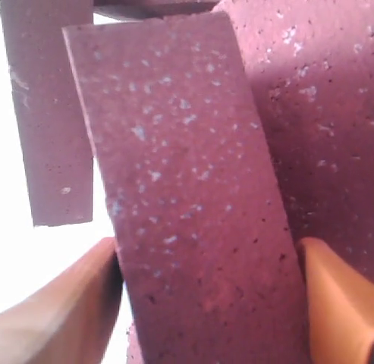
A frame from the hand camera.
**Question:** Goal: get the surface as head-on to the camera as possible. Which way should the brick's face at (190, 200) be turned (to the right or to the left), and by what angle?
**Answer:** Turn it 10° to the left

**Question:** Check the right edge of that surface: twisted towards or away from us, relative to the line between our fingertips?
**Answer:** Away from us

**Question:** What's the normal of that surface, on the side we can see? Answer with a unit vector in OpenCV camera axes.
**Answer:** x=0.16, y=-0.06, z=-0.99

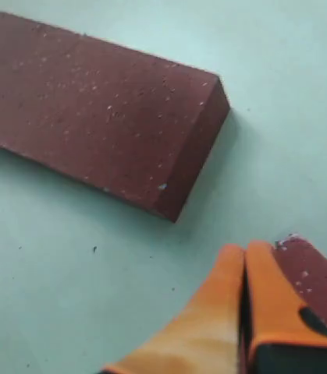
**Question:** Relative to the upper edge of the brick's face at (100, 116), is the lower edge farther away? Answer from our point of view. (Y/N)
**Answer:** N

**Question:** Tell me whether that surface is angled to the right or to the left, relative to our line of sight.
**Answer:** To the left

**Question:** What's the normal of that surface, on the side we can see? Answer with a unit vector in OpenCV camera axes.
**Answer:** x=-0.34, y=-0.30, z=-0.89

